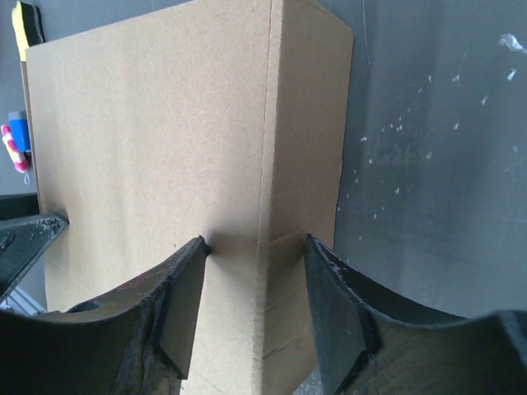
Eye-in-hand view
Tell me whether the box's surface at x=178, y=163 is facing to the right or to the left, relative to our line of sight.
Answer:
To the left
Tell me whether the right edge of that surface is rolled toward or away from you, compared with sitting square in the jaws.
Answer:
Toward me
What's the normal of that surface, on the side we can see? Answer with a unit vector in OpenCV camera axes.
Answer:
x=-0.61, y=0.14, z=-0.78
